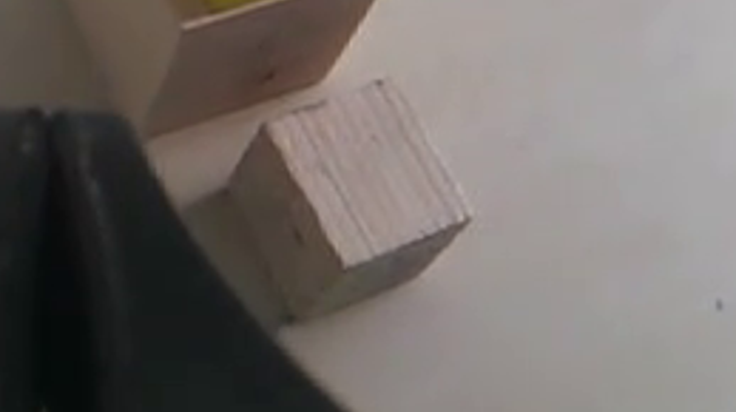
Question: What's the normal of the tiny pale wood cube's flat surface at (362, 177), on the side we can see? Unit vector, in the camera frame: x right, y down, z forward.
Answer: x=0.24, y=-0.49, z=-0.84

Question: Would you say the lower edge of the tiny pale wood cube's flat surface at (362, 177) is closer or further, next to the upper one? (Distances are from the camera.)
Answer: Closer.

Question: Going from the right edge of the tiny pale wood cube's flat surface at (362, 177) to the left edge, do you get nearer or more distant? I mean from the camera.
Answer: Nearer.

